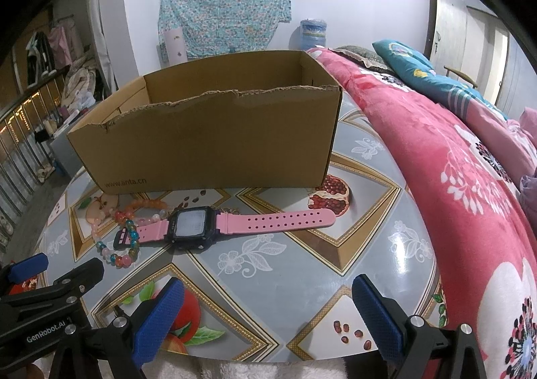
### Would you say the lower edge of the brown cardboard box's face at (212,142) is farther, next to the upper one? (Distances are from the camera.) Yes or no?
Yes.

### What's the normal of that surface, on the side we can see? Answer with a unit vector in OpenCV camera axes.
x=-0.02, y=0.74, z=-0.67

